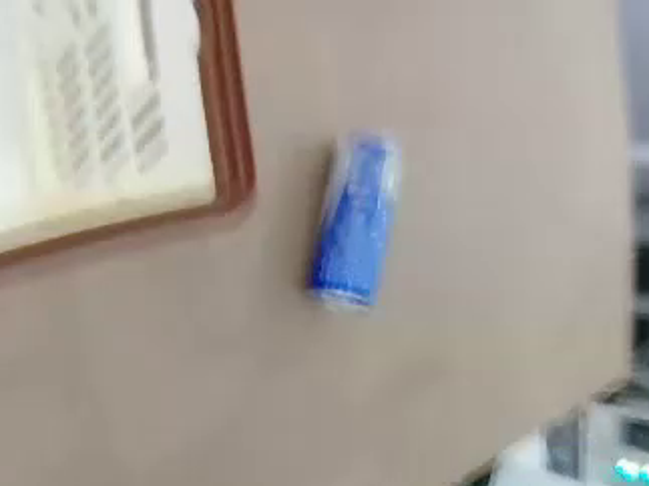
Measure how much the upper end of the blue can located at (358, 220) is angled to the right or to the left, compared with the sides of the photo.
10 degrees to the right
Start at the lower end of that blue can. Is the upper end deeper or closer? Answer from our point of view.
Deeper
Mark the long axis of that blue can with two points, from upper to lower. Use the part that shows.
(373, 134) and (342, 307)
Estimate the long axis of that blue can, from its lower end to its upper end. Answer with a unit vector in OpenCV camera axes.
[0.17, -0.96, 0.21]
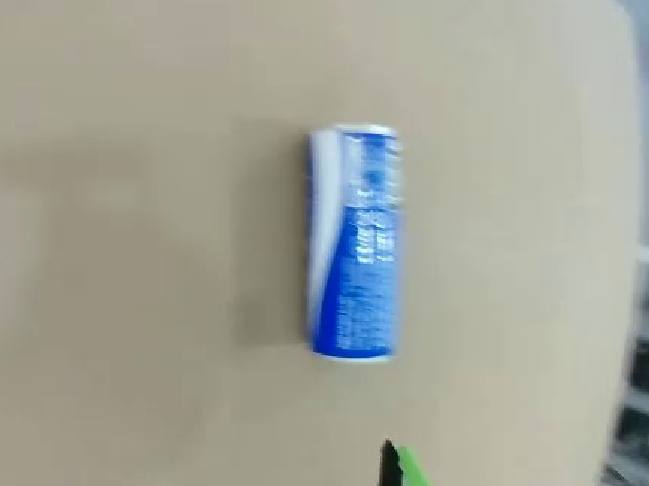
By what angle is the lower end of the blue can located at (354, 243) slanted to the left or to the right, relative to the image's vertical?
2 degrees to the left
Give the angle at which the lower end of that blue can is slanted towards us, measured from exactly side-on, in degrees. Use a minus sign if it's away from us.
-6
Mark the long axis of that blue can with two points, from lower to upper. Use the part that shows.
(347, 360) and (357, 125)
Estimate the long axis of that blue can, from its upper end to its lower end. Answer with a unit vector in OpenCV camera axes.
[-0.04, 0.99, 0.11]
